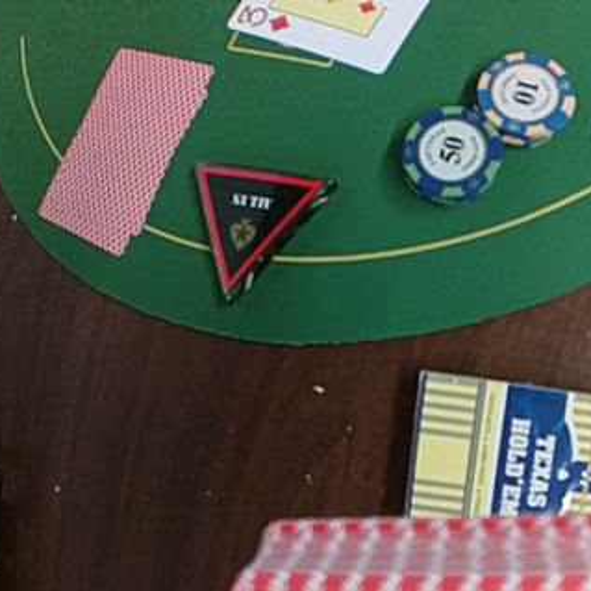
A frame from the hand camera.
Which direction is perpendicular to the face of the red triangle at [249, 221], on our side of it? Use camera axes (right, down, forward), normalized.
x=-0.29, y=-0.11, z=-0.95
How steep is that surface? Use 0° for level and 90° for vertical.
0°
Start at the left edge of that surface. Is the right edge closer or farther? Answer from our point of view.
closer
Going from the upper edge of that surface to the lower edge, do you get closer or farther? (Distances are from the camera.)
closer
